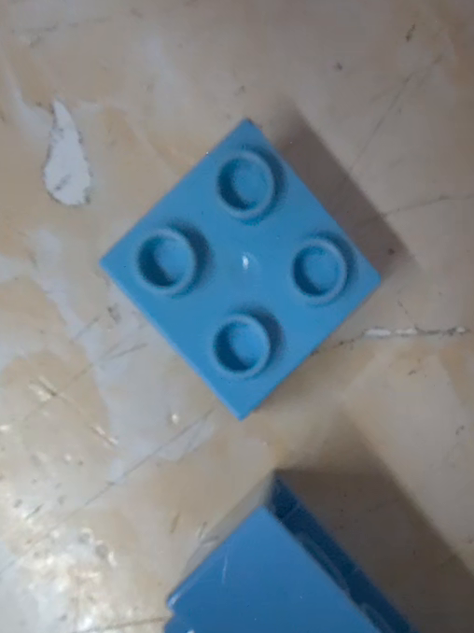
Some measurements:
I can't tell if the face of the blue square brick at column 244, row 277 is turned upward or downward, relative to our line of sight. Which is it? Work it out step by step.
Normal (right, down, forward): [-0.10, -0.09, -0.99]
Result: upward

